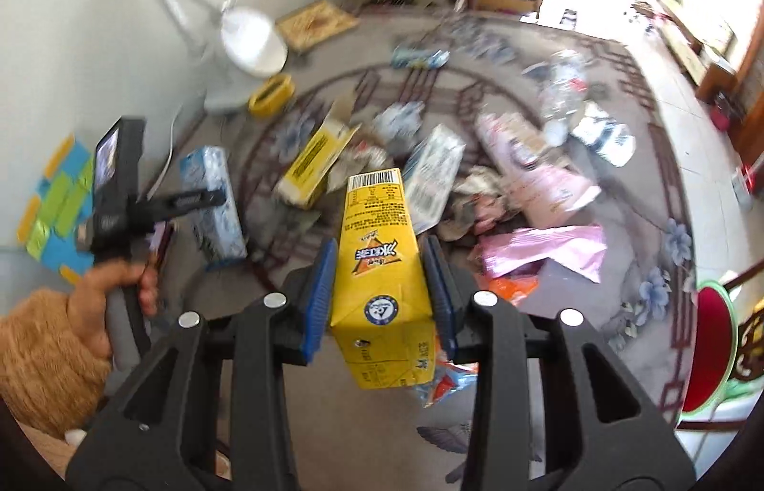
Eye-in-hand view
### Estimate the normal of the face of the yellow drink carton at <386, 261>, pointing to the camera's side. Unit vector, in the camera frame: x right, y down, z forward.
(-0.11, -0.78, -0.61)

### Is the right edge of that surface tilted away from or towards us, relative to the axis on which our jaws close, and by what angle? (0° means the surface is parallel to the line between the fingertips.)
towards by 7 deg

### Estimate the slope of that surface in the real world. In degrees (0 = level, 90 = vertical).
31 deg

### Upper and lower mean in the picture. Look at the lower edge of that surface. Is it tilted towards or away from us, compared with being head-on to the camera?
towards

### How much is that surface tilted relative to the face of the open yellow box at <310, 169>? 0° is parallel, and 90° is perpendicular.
35 deg

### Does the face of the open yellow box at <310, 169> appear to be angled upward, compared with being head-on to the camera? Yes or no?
yes

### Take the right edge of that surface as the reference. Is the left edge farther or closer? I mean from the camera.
farther

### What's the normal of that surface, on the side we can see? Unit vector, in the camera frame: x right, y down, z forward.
(-0.08, -0.29, -0.95)

